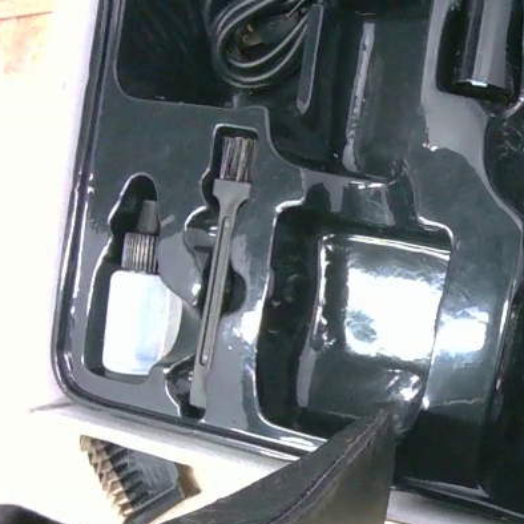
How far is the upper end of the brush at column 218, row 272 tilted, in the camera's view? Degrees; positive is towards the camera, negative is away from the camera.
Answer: 3
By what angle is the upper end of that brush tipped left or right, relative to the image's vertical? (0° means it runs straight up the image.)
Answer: 9° right
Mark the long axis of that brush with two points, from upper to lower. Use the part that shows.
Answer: column 241, row 136 and column 196, row 408
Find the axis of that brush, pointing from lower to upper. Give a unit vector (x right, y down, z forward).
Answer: (0.17, -0.98, -0.02)
